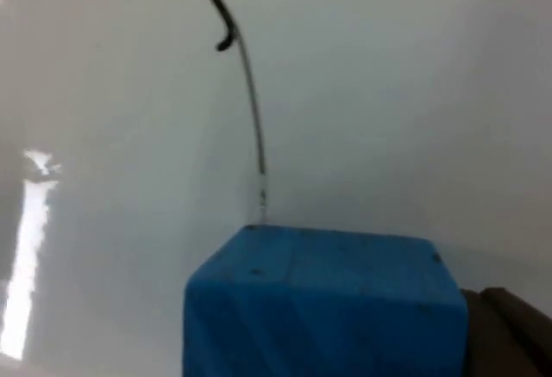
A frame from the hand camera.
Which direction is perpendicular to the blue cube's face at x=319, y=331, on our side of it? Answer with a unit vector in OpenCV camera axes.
x=-0.15, y=-0.01, z=-0.99

